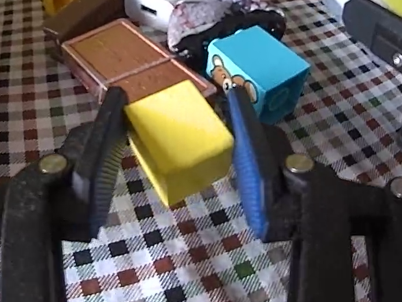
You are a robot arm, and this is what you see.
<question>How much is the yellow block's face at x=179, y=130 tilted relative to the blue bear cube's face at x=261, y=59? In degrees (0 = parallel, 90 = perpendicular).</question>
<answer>10°</answer>
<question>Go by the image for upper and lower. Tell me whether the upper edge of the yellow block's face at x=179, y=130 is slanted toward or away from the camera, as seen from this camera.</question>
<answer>away from the camera</answer>
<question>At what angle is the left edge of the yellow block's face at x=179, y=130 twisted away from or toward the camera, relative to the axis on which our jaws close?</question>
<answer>3° away from the camera</answer>
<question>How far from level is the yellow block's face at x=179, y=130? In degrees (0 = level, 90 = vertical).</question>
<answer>10°</answer>
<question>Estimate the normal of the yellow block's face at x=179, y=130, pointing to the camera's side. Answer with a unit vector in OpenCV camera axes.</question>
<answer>(0.02, -0.44, -0.90)</answer>
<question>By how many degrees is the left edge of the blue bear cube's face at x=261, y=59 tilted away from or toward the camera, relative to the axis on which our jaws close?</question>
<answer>3° toward the camera</answer>
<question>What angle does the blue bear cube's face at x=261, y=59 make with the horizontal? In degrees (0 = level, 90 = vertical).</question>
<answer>1°</answer>
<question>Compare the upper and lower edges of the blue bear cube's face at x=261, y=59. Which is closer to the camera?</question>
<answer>the lower edge</answer>
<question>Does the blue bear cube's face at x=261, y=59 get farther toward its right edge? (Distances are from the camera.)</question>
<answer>yes</answer>
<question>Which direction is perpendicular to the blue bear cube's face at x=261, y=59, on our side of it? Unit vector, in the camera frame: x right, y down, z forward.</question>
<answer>(0.12, -0.56, -0.82)</answer>
